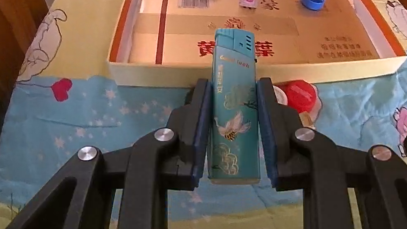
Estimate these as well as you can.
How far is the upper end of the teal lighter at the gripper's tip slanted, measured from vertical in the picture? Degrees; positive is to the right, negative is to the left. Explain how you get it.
Ends: upper (235, 28); lower (234, 184)
Result: 0

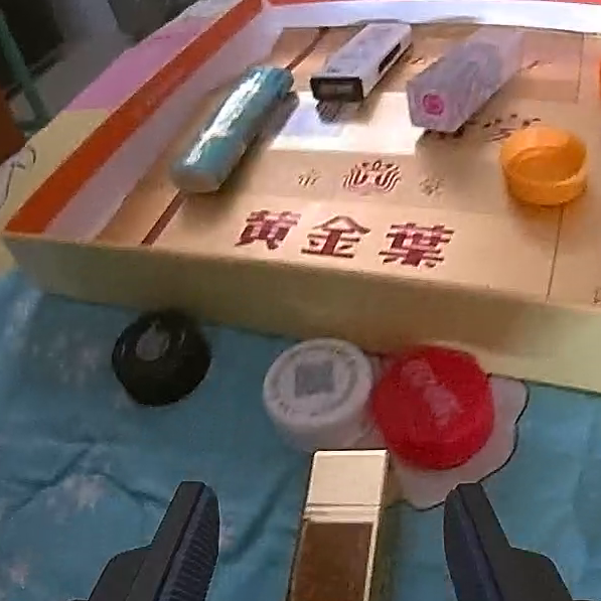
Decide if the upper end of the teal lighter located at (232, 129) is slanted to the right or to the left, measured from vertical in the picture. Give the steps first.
Ends: upper (281, 64); lower (185, 195)
Result: Right.

